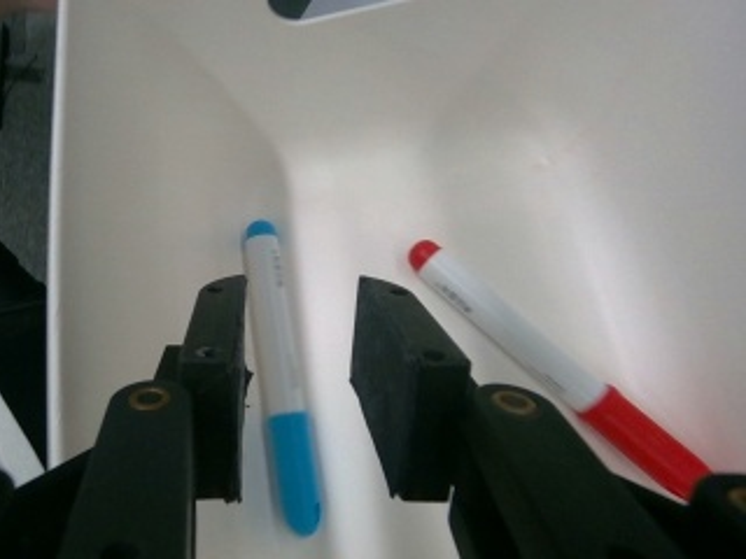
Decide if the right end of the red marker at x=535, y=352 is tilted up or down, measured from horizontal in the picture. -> Down
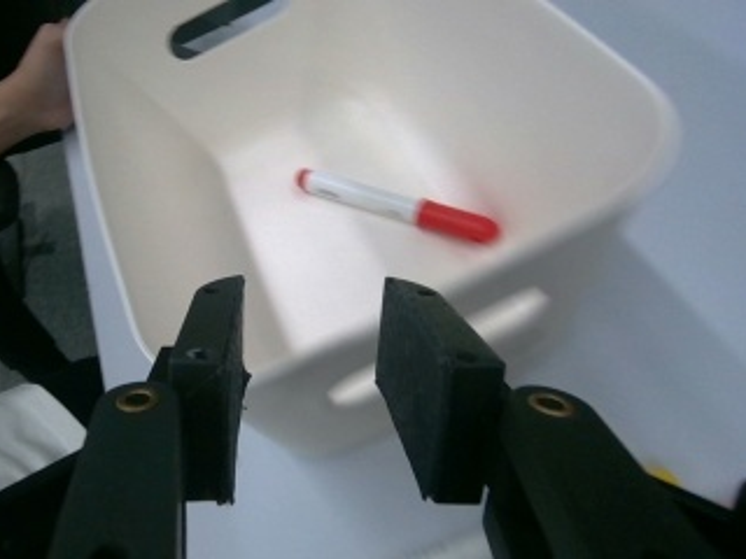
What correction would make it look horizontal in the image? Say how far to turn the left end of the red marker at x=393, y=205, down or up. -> Turn it 16° down
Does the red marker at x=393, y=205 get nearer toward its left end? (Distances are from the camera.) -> Nope
